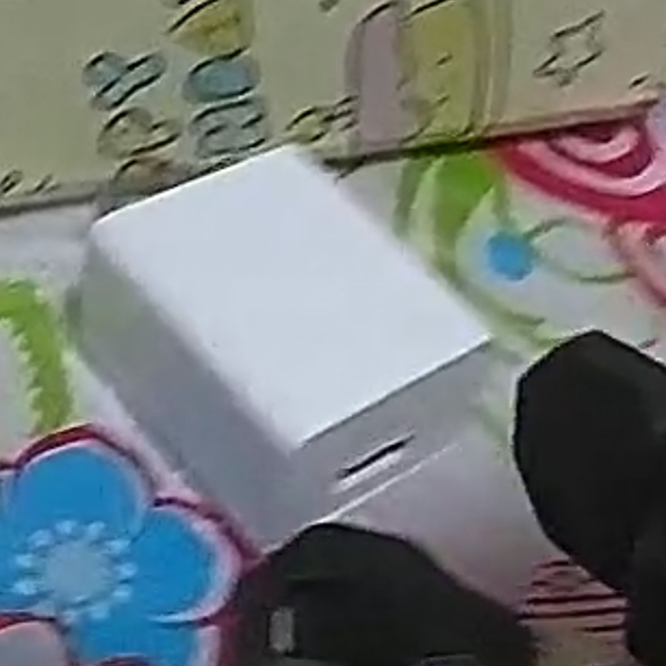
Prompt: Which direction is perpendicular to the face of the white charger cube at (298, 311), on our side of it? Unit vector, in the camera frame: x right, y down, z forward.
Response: x=0.22, y=-0.65, z=-0.73

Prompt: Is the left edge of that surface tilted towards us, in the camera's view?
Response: Yes.

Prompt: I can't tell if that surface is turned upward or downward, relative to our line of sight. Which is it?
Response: Upward.

